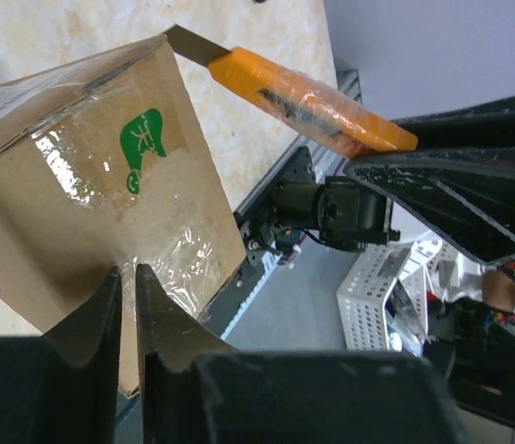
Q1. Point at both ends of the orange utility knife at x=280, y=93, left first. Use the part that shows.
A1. x=166, y=31 and x=405, y=162

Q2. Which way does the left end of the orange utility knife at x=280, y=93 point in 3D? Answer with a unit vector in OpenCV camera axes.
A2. (-0.84, -0.50, -0.20)

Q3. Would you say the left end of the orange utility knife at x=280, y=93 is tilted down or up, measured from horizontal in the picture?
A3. Up

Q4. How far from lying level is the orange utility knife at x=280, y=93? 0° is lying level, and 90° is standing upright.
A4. 42°

